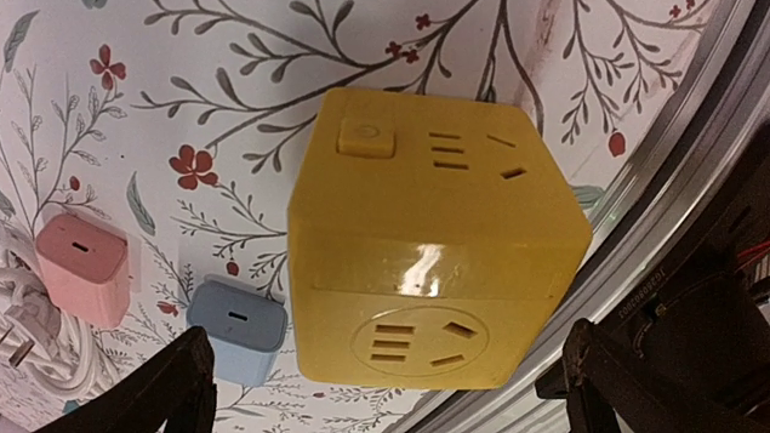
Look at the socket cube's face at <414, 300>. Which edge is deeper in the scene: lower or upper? lower
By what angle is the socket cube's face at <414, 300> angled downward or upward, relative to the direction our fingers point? 4 deg down
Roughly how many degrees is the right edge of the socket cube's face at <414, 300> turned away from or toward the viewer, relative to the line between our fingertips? 1 deg toward
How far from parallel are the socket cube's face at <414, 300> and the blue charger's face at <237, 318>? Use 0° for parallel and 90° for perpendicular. 85 deg
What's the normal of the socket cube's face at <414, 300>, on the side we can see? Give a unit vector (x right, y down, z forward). [-0.01, 0.63, -0.77]
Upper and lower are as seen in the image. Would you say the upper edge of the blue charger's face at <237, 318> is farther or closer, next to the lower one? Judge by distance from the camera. farther
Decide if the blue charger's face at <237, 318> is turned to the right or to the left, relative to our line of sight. right
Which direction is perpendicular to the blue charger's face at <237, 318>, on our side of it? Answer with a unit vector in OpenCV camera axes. [0.38, -0.66, -0.65]
